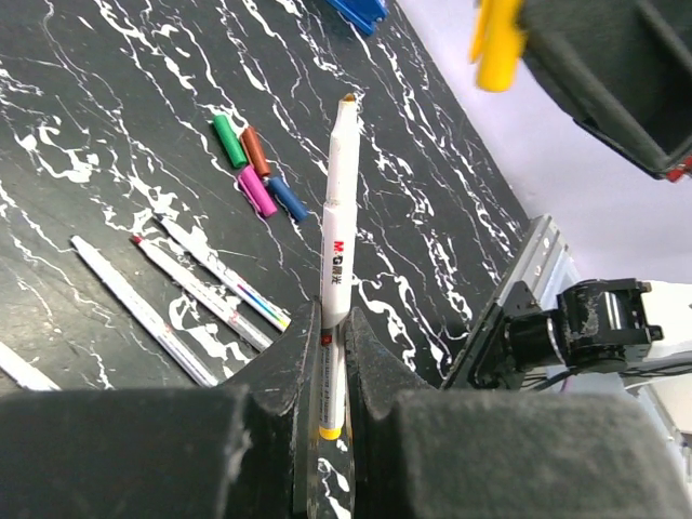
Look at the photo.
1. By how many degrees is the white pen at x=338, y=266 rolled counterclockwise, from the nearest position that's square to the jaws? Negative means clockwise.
-3
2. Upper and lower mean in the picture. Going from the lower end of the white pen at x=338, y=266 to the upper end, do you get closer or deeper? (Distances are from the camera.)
Closer.
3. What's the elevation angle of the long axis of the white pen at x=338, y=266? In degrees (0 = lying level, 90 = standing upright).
38 deg.
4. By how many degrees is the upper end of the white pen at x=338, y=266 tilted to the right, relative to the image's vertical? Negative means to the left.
3
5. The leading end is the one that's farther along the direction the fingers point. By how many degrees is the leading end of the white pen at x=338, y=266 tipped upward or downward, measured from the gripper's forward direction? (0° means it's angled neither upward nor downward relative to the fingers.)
65 deg upward.
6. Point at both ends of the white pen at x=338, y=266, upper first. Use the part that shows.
x=347, y=94 and x=329, y=439
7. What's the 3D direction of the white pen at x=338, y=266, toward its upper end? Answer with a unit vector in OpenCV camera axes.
x=0.05, y=-0.91, z=-0.42
